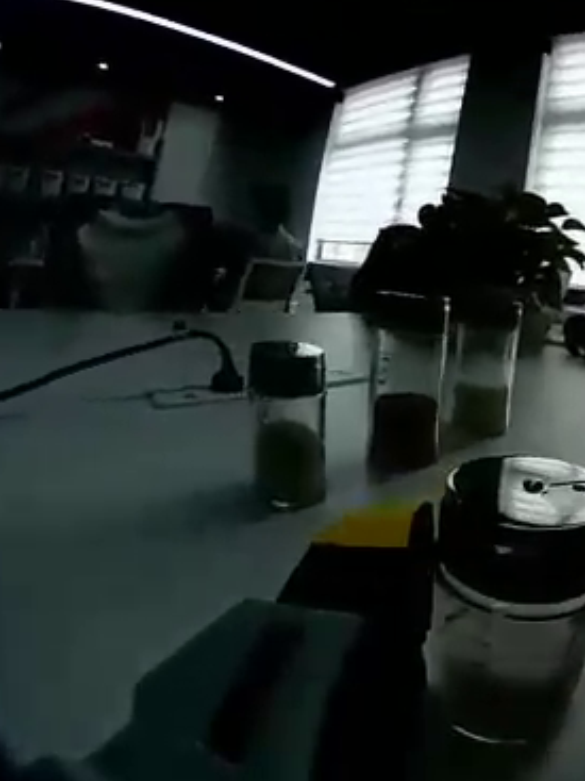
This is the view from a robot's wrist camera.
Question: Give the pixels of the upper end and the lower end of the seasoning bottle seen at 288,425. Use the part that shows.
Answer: 285,341 and 297,509

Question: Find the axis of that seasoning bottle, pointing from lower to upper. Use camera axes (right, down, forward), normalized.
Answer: [-0.02, -0.96, -0.26]

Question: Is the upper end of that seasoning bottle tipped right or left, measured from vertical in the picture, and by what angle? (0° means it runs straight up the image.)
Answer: 4 degrees left.

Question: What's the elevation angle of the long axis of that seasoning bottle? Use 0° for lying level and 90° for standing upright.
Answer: 86 degrees.

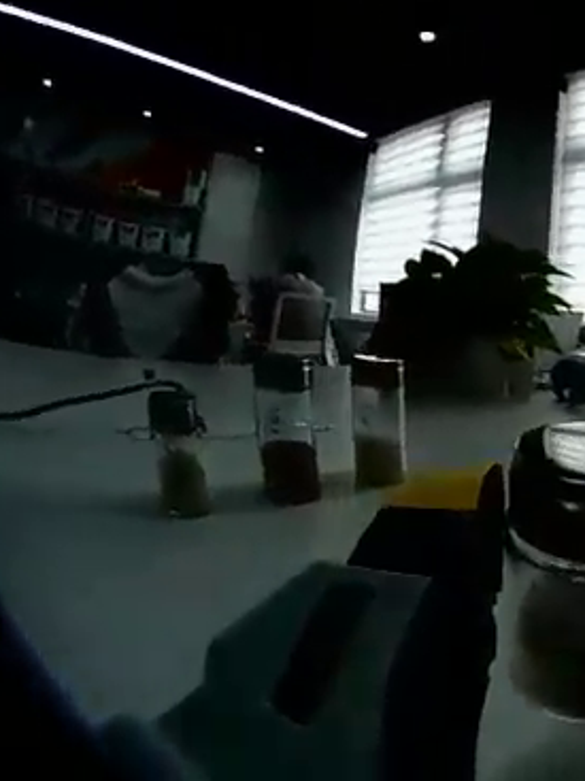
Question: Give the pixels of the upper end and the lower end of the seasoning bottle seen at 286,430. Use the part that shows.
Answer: 282,355 and 296,505

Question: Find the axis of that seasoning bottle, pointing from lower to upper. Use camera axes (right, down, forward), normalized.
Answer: [-0.01, -0.99, -0.16]

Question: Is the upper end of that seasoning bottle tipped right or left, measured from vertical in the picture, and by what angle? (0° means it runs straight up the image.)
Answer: 5 degrees left.

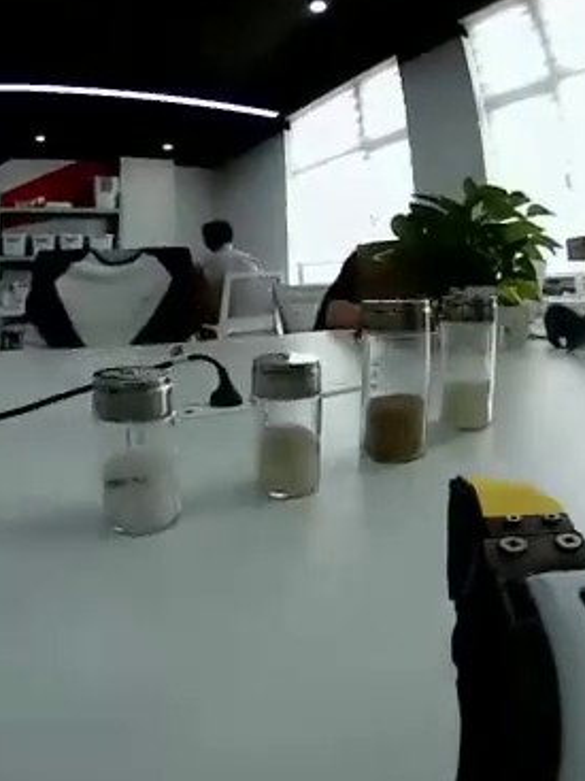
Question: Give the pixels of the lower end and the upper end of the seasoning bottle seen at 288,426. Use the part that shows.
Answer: 291,498 and 285,353

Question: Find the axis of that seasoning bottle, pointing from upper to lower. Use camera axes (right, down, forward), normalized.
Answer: [0.05, 0.97, 0.22]

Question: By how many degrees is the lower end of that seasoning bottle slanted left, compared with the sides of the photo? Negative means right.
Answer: -2

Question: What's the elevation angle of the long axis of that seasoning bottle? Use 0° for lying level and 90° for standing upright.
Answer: 86 degrees.

